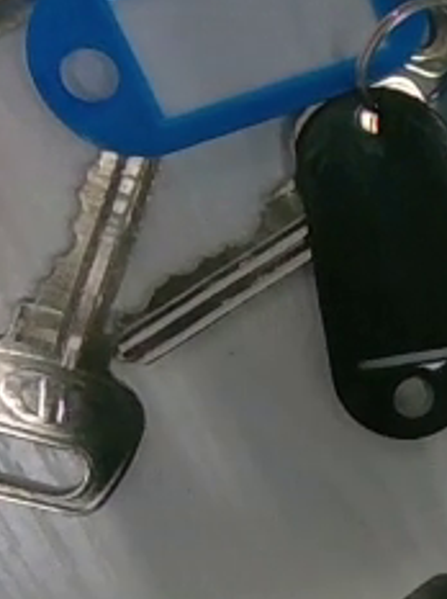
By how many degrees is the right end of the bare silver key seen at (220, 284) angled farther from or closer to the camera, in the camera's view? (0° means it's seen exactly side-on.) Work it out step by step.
Ends: right (318, 216); left (117, 356)
Axis, left to right (right, down, forward): [0.80, -0.60, 0.00]
Result: 0°

